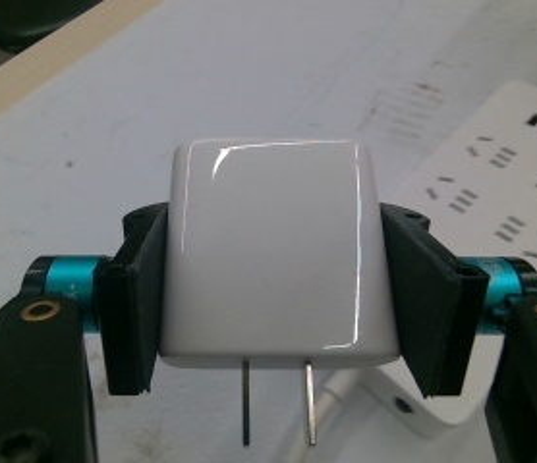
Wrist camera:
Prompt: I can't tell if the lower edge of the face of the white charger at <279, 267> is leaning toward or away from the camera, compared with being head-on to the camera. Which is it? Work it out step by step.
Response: Normal (right, down, forward): x=0.00, y=-0.32, z=-0.95
Result: toward

